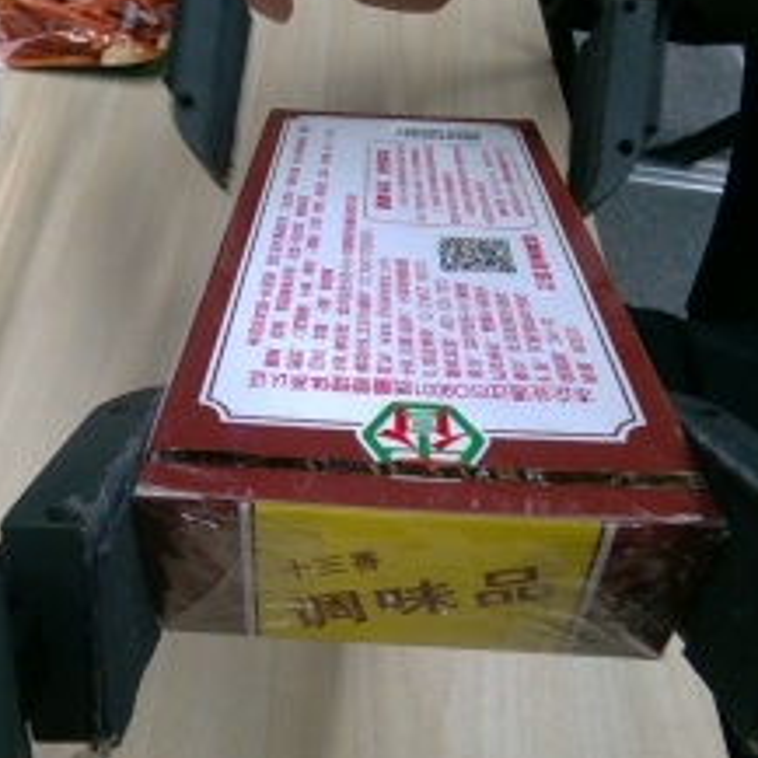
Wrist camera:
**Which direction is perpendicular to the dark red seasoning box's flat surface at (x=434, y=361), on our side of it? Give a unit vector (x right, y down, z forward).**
(0.05, -0.75, -0.66)

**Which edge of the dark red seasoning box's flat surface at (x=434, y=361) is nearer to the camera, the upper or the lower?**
lower

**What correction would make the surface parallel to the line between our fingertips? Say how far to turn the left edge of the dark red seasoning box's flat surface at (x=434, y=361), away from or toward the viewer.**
turn it 1° away from the viewer

